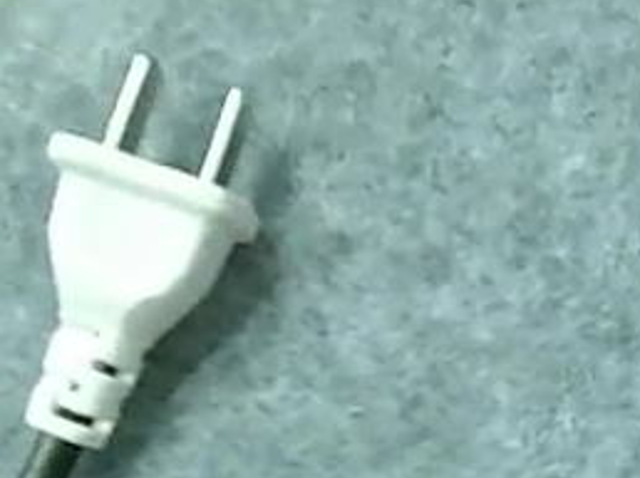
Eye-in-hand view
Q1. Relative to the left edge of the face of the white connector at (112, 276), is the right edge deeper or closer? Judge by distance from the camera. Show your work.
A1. Normal (right, down, forward): [-0.28, -0.21, -0.94]
Result: Closer.

